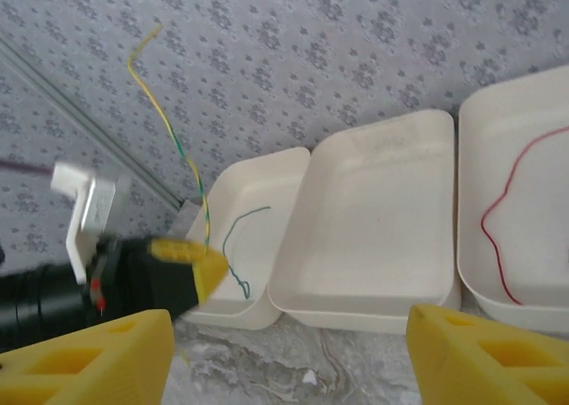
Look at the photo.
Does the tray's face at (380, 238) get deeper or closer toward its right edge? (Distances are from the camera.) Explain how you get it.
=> Normal (right, down, forward): [-0.51, -0.62, -0.59]
Result: closer
